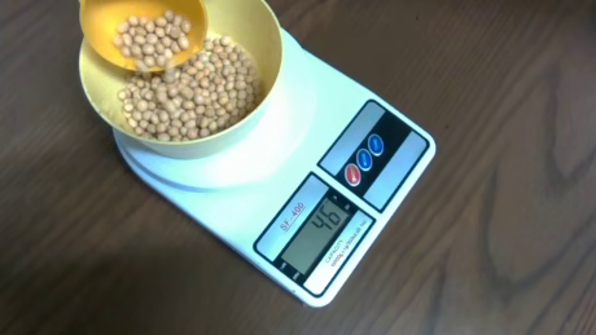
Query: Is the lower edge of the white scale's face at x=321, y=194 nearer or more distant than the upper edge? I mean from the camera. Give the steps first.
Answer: Normal (right, down, forward): x=0.15, y=-0.38, z=-0.91
Result: Nearer.
